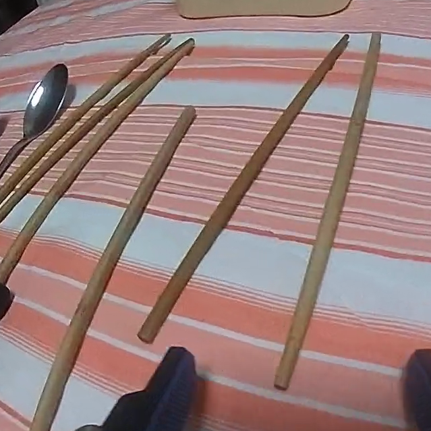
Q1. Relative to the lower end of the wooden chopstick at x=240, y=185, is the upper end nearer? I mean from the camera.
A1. No

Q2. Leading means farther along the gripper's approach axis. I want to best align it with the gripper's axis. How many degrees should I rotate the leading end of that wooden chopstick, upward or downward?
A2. Turn it 41 degrees downward

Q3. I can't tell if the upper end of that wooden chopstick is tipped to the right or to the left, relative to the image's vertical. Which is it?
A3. To the right

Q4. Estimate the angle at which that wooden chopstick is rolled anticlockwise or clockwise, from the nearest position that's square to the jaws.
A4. 32 degrees clockwise

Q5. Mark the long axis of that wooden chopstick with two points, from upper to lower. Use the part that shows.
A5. x=347, y=36 and x=142, y=341

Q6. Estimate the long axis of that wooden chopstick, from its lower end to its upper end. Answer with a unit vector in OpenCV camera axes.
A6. x=0.49, y=-0.73, z=0.48

